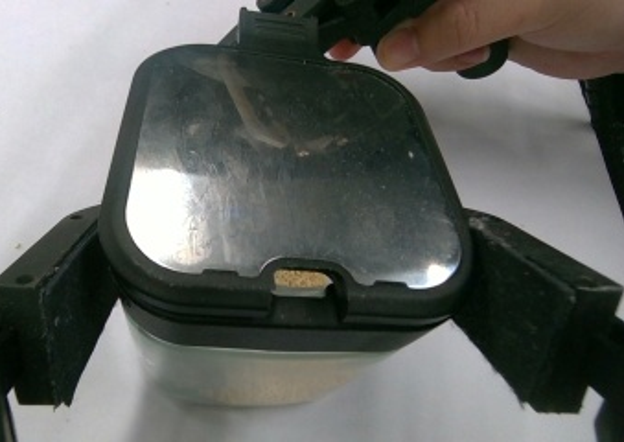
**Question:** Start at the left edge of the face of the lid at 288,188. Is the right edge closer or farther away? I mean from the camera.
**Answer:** farther away

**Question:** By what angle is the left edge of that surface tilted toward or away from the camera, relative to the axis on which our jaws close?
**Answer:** toward by 7°

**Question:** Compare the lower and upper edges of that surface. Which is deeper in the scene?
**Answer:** upper

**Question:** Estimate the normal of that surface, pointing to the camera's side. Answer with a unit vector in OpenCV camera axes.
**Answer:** (0.27, -0.51, -0.81)

